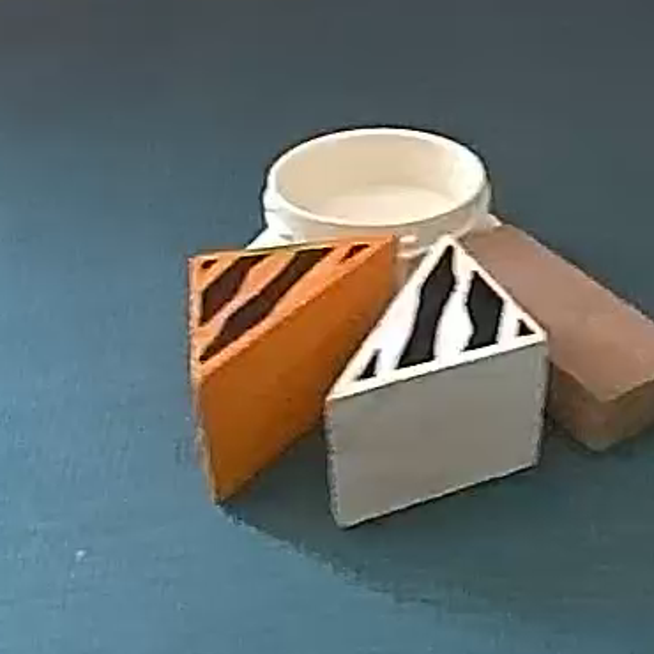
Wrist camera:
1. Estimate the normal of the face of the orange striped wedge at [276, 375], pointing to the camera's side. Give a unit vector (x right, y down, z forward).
x=0.75, y=0.30, z=-0.59
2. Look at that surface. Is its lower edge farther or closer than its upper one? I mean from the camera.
farther
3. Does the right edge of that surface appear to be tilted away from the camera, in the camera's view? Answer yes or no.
yes
